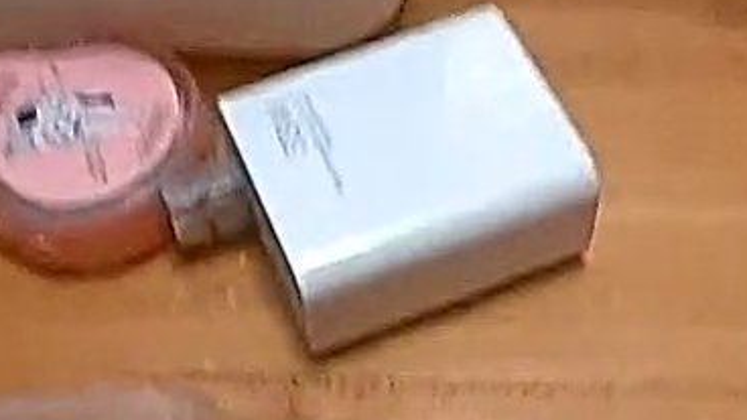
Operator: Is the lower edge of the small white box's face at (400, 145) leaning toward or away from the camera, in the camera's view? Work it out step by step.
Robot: Normal (right, down, forward): (-0.03, -0.53, -0.85)
Result: Toward
